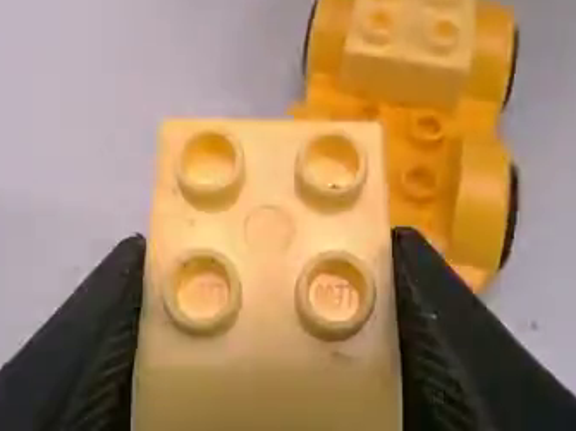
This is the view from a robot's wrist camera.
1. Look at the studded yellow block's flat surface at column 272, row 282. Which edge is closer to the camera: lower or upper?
Lower
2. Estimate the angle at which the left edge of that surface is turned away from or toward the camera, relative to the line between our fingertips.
1 degree away
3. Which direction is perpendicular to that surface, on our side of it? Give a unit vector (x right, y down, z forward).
[0.01, -0.25, -0.97]
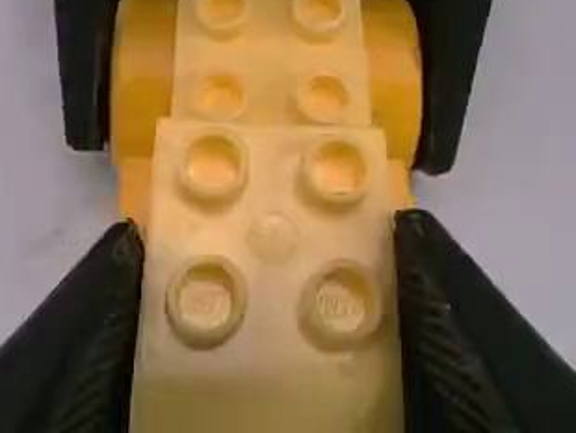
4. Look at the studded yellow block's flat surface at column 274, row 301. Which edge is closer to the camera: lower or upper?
Lower
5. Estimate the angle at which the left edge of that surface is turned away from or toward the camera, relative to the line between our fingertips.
6 degrees toward
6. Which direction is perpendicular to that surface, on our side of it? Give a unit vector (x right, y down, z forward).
[0.13, -0.29, -0.95]
